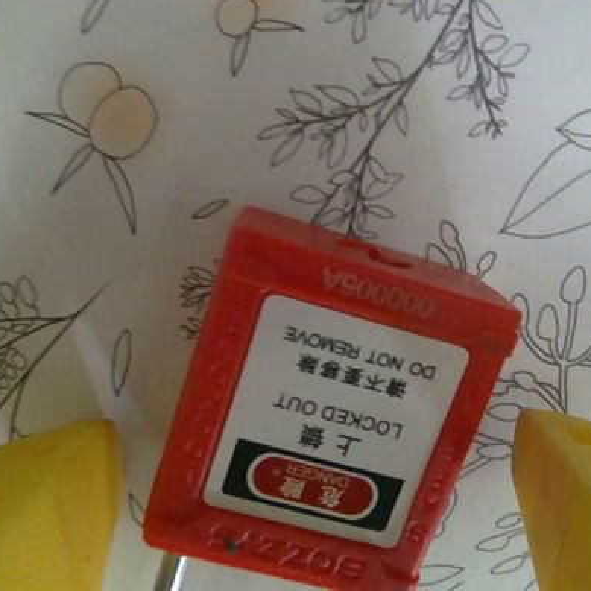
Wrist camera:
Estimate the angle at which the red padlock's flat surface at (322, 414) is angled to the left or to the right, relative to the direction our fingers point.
right by 2°
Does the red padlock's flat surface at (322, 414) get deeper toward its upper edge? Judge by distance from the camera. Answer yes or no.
no
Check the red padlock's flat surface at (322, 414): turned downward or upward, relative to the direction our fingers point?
up
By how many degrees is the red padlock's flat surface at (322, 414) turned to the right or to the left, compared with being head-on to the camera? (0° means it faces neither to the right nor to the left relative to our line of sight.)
right by 4°
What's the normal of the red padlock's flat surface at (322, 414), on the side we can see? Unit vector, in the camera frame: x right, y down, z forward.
[0.02, 0.32, -0.95]
